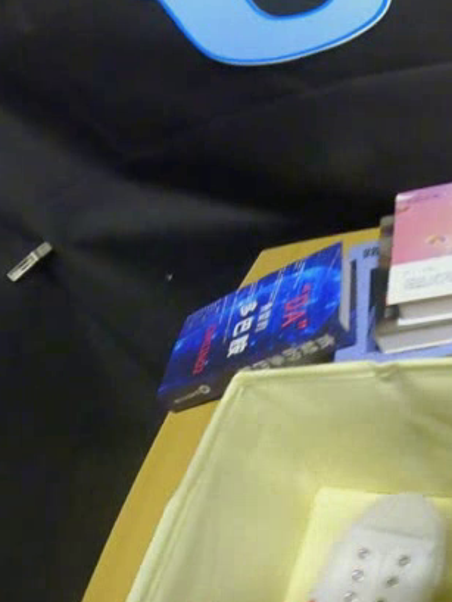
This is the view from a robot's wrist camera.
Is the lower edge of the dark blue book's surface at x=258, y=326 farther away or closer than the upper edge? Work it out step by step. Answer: Normal (right, down, forward): [-0.68, -0.62, -0.40]
Result: Closer
